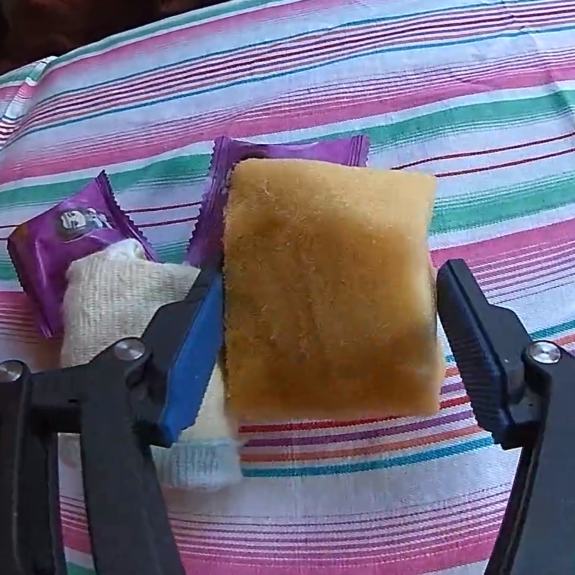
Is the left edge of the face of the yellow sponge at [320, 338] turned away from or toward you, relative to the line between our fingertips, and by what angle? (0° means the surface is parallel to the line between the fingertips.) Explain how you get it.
Normal (right, down, forward): [-0.18, 0.21, -0.96]
Line between the fingertips: [0.99, 0.02, -0.10]
Result: away by 5 degrees
